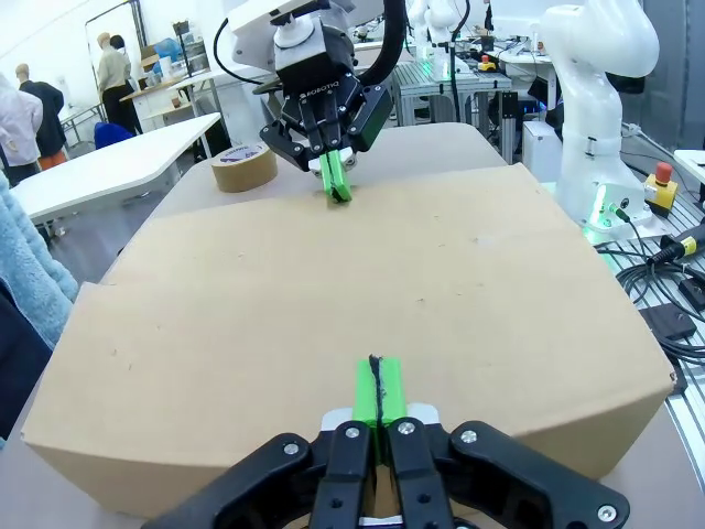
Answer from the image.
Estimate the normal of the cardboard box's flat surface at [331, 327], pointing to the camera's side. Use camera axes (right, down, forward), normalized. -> x=-0.14, y=-0.80, z=-0.58
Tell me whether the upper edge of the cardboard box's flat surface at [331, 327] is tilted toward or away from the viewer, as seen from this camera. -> away from the viewer
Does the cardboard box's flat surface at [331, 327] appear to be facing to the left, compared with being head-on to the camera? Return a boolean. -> true
